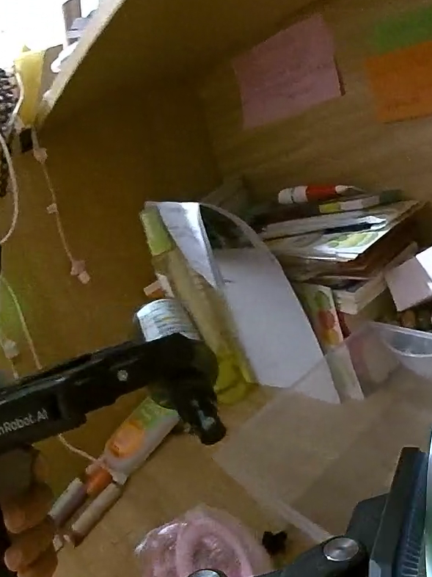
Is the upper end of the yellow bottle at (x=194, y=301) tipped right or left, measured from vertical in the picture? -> Left.
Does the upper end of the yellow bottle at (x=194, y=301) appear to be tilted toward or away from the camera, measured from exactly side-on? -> Toward the camera.
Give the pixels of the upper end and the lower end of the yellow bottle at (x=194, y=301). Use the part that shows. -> (x=143, y=208) and (x=253, y=391)
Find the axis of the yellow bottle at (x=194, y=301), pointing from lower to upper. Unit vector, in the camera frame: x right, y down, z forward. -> (-0.50, -0.81, -0.29)
